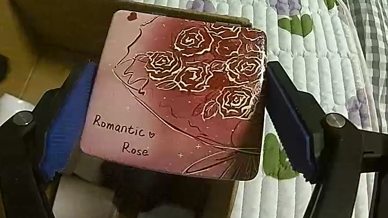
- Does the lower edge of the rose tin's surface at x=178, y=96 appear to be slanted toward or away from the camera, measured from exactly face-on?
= Toward
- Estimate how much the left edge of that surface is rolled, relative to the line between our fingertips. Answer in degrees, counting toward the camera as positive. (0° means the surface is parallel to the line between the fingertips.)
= -2
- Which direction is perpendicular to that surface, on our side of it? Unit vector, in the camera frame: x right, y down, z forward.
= [0.02, -0.19, -0.98]
